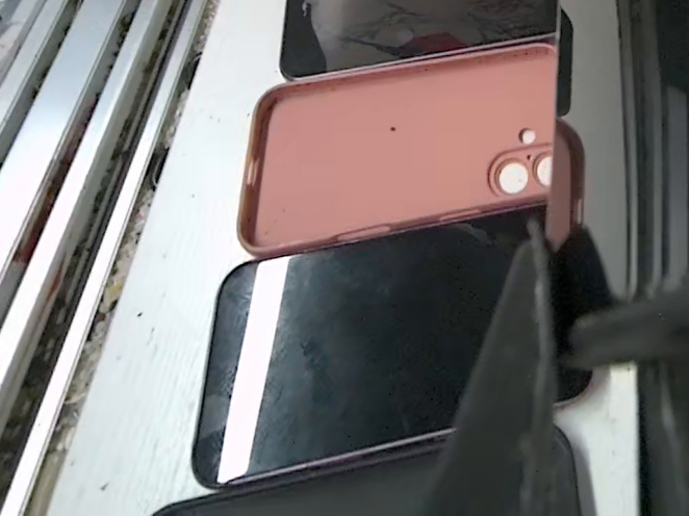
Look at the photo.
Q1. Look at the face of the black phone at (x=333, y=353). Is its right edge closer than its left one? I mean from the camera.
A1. Yes.

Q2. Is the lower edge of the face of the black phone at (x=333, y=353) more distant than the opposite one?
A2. No.

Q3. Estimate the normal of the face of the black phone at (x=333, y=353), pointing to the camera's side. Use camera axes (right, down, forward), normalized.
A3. x=-0.26, y=-0.30, z=-0.92

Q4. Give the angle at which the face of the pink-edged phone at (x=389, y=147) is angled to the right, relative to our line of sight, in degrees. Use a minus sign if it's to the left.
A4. -13

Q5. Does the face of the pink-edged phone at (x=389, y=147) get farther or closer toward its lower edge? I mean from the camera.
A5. Closer.

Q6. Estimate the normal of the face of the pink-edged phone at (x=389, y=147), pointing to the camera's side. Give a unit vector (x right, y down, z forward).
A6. x=-0.25, y=-0.31, z=-0.92

